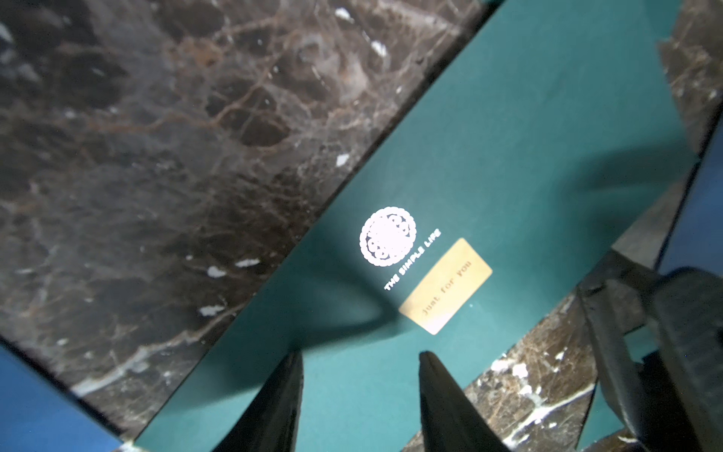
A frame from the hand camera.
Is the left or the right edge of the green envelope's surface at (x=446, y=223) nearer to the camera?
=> the left edge
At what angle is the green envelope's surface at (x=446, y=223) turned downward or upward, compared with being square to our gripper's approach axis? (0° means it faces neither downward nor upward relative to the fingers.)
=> 7 deg upward
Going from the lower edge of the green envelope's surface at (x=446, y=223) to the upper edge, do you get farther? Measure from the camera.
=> no
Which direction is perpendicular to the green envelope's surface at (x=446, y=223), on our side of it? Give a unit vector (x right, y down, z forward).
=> x=0.27, y=0.35, z=-0.89
